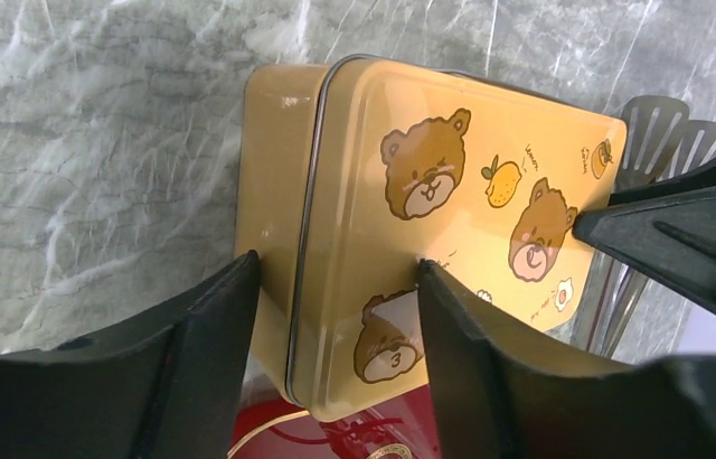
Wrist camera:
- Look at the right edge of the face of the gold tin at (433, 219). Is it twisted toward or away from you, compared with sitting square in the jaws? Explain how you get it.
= Normal (right, down, forward): [0.61, 0.27, -0.75]
Line between the fingertips: [1.00, 0.01, 0.00]
Result: Away.
